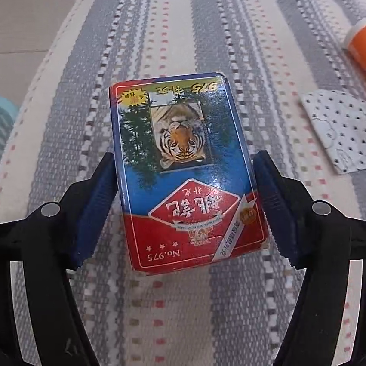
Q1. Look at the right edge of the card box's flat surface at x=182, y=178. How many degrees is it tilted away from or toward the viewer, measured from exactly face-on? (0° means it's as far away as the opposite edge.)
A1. 6° away from the viewer

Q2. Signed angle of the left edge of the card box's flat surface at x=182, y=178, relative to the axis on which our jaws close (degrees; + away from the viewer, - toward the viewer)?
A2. -6

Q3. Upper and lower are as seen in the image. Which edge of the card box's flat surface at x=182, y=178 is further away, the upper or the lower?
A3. The upper edge

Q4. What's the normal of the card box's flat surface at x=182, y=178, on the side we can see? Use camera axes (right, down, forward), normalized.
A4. (0.10, -0.14, -0.99)

